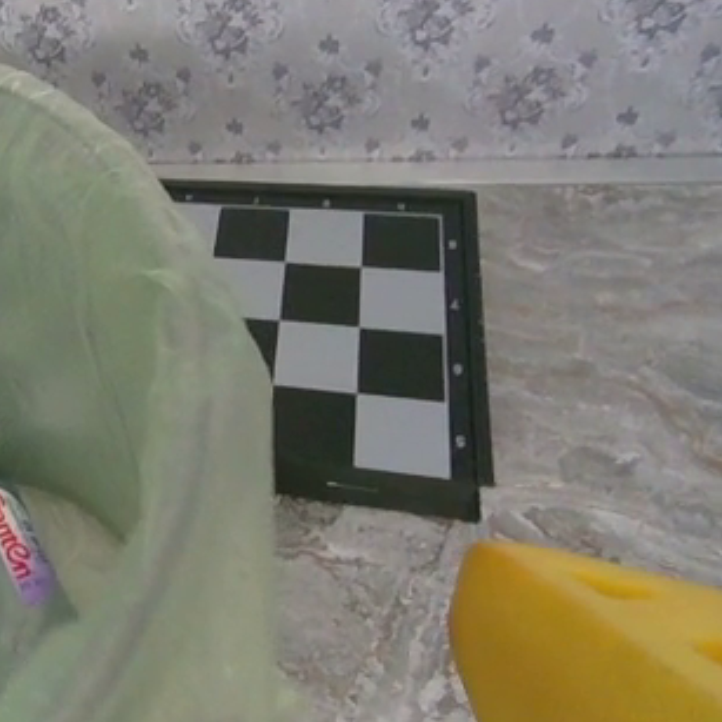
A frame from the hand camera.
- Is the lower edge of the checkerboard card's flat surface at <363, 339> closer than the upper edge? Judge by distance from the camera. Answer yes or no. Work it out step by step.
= Normal (right, down, forward): (0.08, -0.54, -0.84)
Result: yes
